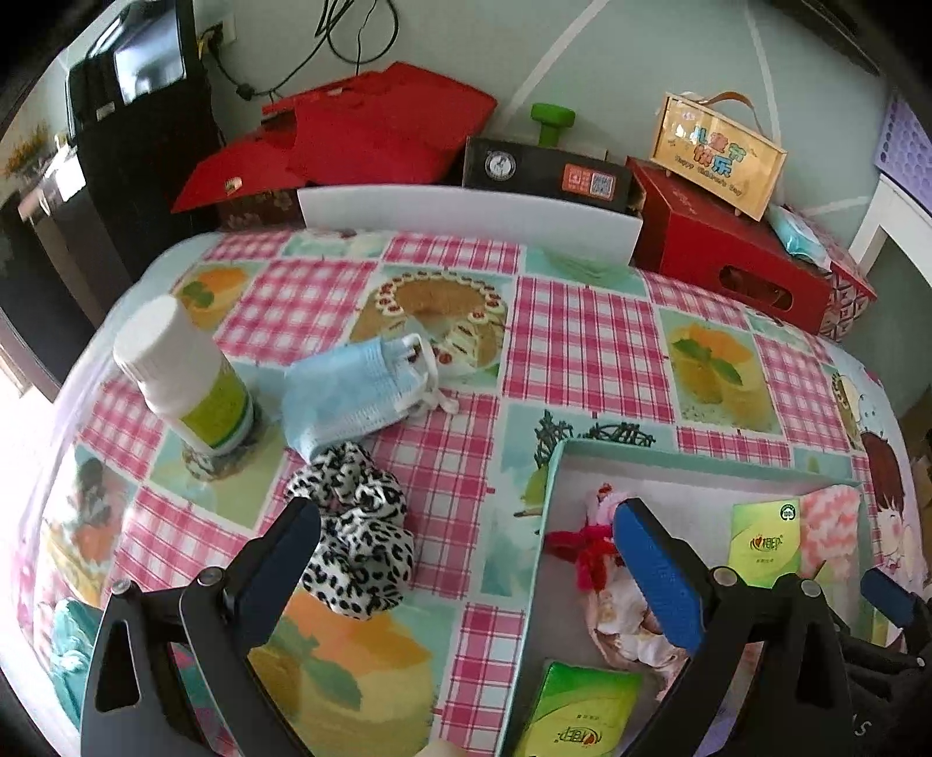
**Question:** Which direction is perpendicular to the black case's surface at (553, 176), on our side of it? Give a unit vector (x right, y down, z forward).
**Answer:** (-0.04, 0.54, -0.84)

